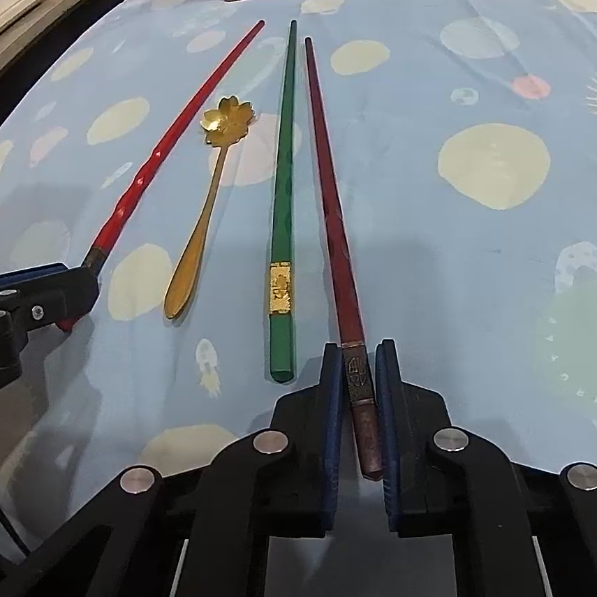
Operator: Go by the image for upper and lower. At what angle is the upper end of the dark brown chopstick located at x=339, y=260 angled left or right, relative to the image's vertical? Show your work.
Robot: Ends: upper x=308, y=37; lower x=375, y=481
Result: 9° left.
